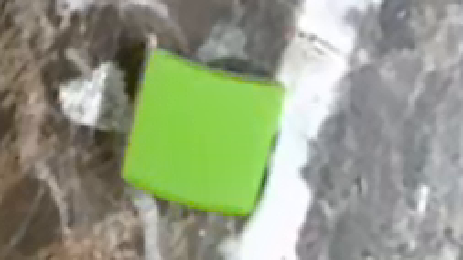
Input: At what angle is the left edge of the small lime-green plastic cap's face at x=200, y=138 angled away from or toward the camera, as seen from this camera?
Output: Toward by 5 degrees.
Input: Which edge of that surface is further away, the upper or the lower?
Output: Lower.
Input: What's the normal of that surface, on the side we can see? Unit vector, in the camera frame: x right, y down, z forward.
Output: x=0.11, y=0.17, z=-0.98
